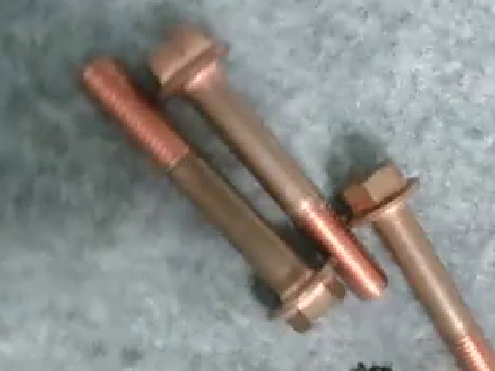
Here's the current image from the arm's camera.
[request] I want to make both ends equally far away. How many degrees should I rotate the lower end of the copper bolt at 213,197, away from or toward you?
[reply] turn it 3 degrees away from me
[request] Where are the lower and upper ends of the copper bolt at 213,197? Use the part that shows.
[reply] 324,313 and 86,65
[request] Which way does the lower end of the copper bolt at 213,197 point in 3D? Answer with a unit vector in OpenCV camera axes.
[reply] (0.68, 0.73, -0.03)
